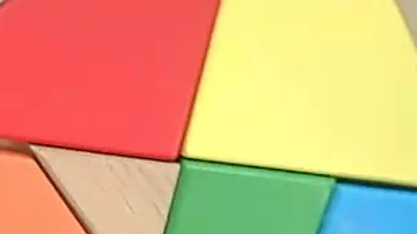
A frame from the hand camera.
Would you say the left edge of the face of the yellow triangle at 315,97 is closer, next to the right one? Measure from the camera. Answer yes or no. Yes
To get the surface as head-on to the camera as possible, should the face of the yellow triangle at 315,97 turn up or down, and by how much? Turn it 9 degrees up
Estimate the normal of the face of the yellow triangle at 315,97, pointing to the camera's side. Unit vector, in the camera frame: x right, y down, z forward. x=0.30, y=0.15, z=-0.94
